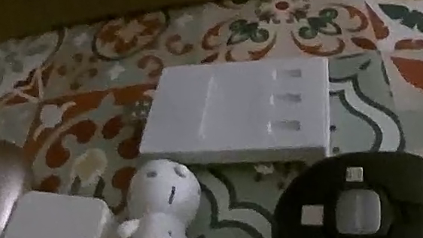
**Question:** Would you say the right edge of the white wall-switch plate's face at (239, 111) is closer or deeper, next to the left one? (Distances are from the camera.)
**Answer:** closer

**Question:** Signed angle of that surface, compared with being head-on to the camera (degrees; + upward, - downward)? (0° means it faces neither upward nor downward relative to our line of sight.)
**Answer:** 41

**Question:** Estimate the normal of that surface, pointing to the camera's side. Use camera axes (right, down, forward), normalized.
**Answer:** (-0.24, -0.63, -0.74)

